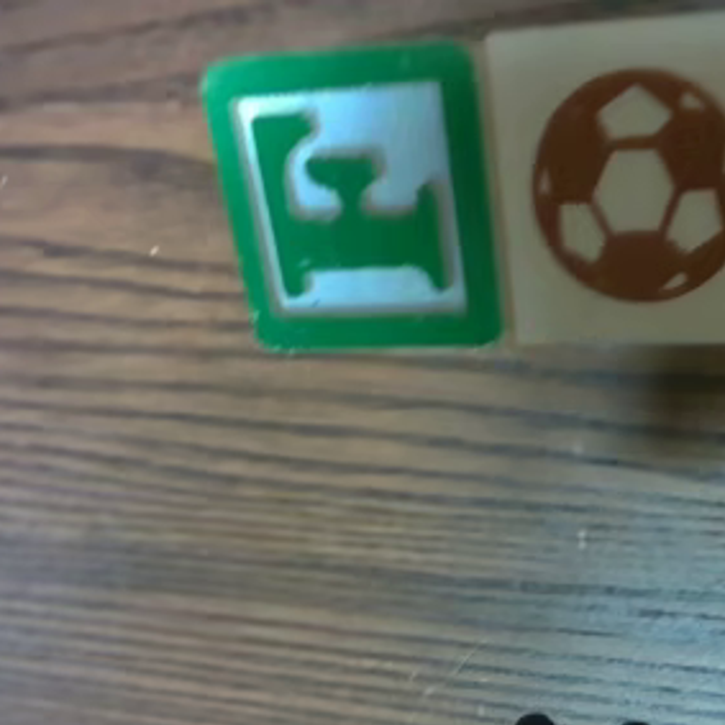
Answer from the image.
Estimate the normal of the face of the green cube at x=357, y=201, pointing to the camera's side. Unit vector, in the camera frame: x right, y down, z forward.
[-0.45, 0.26, -0.85]
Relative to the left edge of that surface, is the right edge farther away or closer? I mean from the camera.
closer
